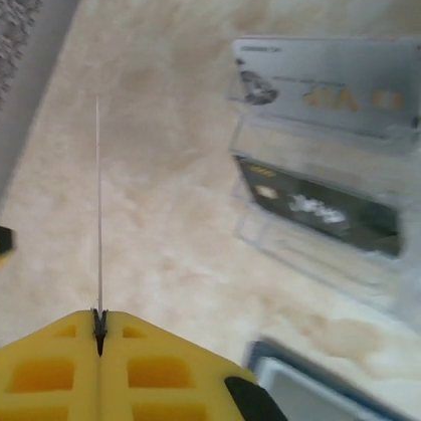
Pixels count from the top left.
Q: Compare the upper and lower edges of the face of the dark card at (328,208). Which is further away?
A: lower
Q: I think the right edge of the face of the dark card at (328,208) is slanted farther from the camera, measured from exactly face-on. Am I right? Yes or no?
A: no
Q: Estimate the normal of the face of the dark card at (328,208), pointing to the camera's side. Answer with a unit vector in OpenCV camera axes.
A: (-0.65, 0.67, -0.36)
